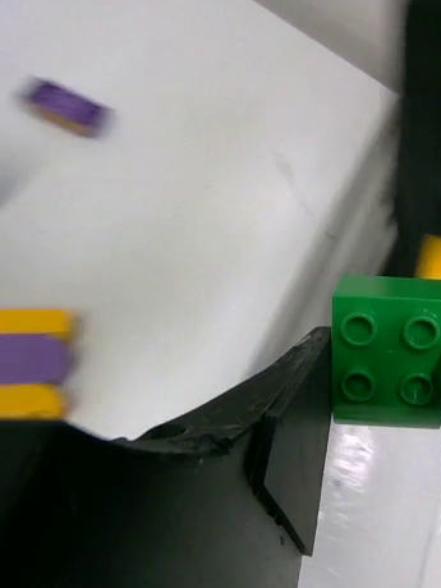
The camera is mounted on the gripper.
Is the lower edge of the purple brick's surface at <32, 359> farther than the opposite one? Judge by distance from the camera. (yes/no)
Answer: no
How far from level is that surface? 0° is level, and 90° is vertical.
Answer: 1 deg
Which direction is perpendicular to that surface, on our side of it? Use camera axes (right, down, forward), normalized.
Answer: [0.16, -0.42, -0.89]
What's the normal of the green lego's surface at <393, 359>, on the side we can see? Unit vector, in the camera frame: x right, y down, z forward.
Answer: [-0.37, 0.27, -0.89]
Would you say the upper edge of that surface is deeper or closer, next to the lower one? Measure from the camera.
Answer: closer
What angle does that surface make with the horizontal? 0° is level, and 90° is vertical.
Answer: 51 deg
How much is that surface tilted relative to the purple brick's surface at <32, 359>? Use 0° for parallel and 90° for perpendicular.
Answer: 51 deg
